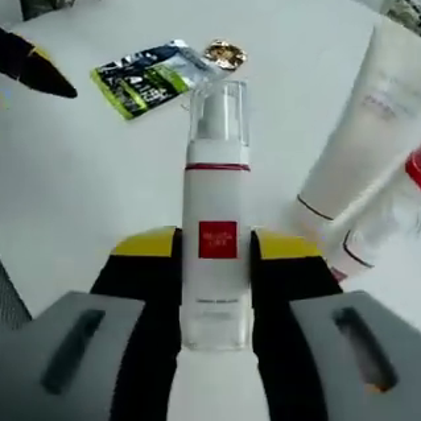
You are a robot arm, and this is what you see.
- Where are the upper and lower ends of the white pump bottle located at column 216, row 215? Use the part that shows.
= column 217, row 77 and column 215, row 351
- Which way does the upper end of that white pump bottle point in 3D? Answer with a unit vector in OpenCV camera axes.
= [0.01, -1.00, 0.03]
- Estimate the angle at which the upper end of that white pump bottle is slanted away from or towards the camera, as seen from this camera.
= away from the camera by 1 degree
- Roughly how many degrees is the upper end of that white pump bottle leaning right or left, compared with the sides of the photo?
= 0 degrees
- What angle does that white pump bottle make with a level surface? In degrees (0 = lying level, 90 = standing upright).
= 26 degrees
